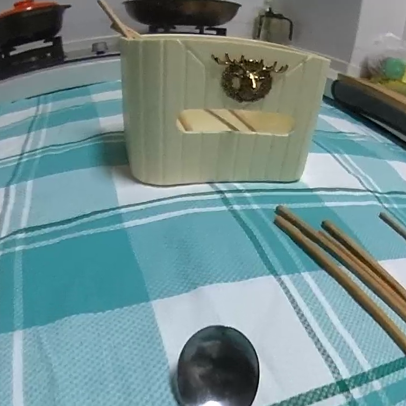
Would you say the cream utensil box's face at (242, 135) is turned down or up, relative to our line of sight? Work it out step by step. Normal (right, down, forward): (0.26, 0.52, -0.81)
Result: Down.
